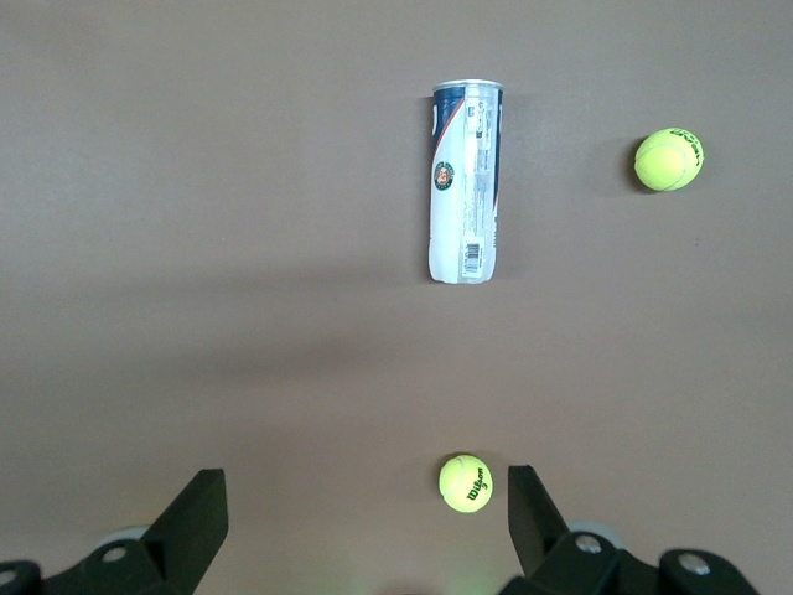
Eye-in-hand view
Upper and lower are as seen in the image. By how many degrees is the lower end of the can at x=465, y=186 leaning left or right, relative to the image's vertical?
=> 3 degrees left
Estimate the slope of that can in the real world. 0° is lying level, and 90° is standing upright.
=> 1 degree
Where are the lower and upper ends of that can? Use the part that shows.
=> x=460, y=283 and x=471, y=79
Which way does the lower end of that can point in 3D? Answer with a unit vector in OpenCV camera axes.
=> [-0.03, 0.98, 0.22]
